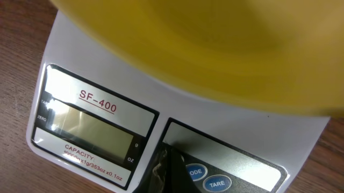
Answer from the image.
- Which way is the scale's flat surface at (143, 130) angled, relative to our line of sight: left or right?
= left
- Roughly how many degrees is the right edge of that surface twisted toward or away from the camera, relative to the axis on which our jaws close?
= toward the camera by 8 deg
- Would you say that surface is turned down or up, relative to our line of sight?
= down
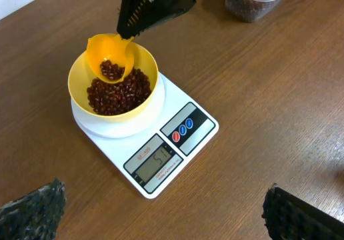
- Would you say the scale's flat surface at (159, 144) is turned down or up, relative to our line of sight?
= up
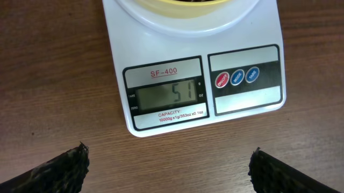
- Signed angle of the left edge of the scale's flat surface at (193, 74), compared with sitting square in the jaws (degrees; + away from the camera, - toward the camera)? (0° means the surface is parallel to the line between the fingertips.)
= -6
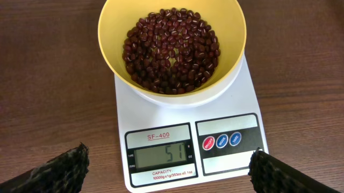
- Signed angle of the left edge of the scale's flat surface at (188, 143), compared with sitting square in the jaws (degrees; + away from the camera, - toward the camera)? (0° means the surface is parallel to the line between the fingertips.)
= -3
